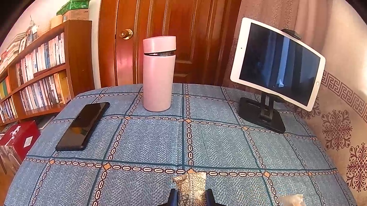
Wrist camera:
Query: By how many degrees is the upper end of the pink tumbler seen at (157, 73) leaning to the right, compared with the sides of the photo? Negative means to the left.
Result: 2
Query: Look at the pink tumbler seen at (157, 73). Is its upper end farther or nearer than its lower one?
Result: nearer
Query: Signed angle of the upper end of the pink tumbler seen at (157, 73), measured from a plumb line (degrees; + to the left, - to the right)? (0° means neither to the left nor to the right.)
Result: 0
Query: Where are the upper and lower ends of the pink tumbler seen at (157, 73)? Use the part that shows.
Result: (159, 35) and (157, 112)
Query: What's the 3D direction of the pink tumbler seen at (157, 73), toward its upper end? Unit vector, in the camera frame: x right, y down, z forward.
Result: [0.09, -0.89, -0.45]
